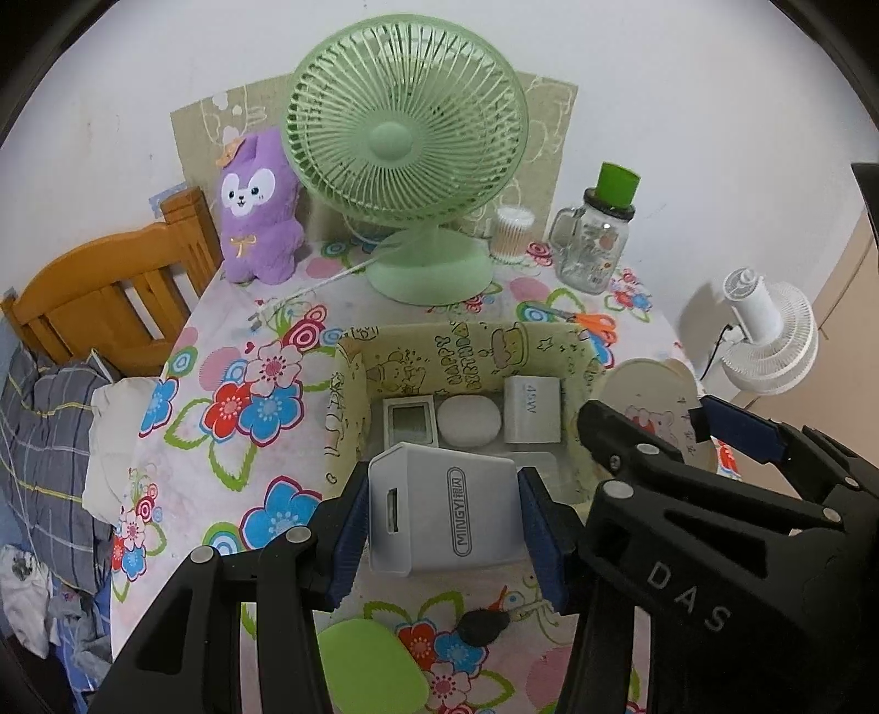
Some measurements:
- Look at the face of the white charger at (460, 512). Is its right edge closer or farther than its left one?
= farther
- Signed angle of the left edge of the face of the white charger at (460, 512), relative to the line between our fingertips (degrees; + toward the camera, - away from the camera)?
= 25
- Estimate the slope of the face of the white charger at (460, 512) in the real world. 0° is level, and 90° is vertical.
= 25 degrees
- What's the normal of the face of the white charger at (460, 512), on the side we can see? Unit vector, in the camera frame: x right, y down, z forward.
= [0.43, -0.47, -0.77]
